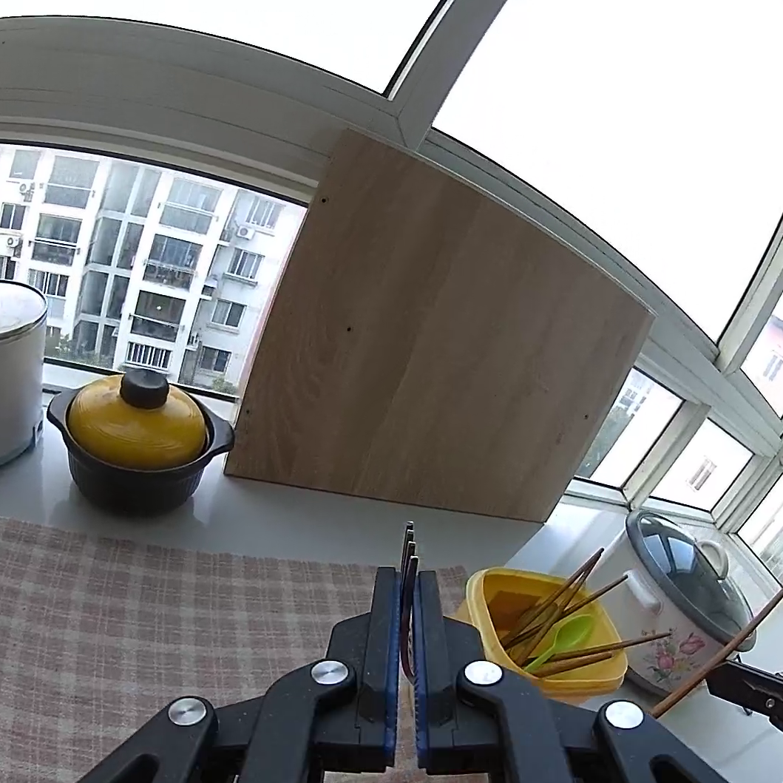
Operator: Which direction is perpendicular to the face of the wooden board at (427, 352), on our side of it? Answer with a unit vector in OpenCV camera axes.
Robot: [0.34, 0.38, -0.86]
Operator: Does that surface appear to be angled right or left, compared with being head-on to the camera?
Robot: right
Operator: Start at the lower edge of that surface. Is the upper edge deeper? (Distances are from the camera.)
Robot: no
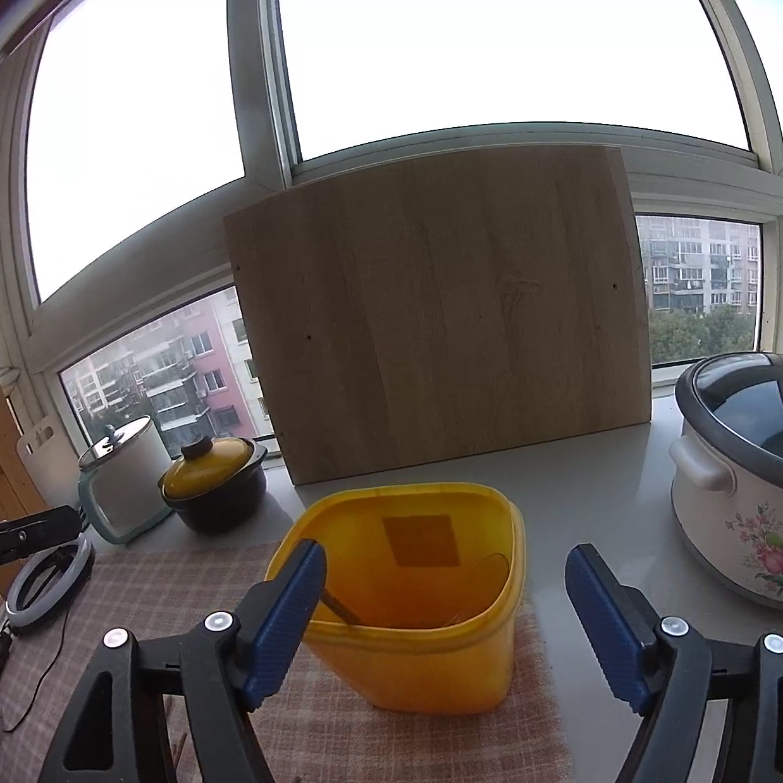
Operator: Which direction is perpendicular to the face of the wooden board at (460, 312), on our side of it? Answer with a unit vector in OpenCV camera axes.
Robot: [-0.10, 0.26, -0.96]
